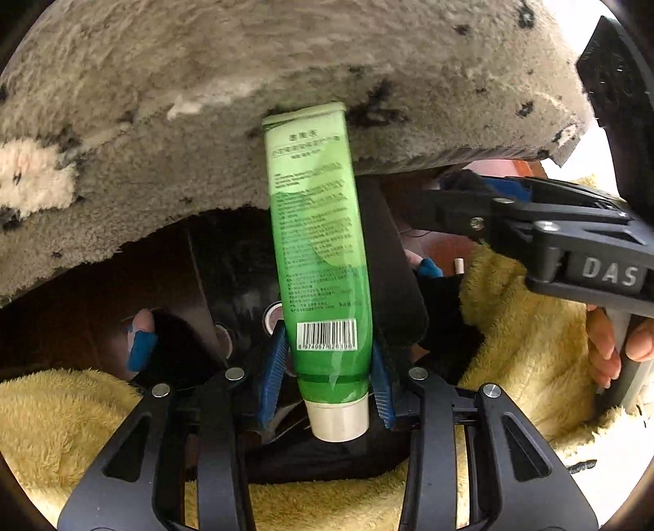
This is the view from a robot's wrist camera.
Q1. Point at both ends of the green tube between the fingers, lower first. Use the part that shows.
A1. (341, 441) and (304, 105)

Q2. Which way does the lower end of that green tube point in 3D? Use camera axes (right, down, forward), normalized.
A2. (0.11, 0.99, -0.05)

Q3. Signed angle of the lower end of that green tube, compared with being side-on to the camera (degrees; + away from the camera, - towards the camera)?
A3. -2

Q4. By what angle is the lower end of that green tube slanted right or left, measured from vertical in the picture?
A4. Right by 6 degrees.

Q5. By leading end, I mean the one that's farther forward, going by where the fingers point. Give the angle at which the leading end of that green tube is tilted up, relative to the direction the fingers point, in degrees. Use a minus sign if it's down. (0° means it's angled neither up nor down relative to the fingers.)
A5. 71

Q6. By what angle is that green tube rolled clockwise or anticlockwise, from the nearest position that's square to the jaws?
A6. Anticlockwise by 7 degrees.

